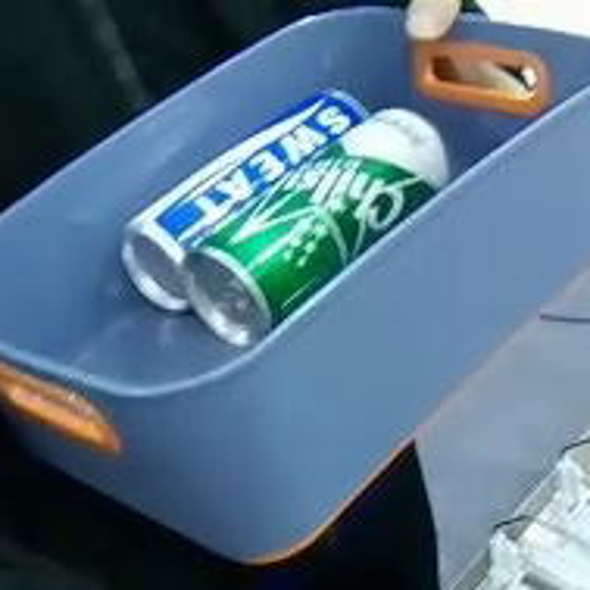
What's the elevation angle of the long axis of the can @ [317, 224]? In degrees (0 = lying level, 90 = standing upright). 2°
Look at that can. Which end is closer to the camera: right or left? the left end
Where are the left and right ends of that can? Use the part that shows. [204, 323] and [434, 129]
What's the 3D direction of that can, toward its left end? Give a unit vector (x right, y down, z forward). (-0.66, 0.61, -0.45)
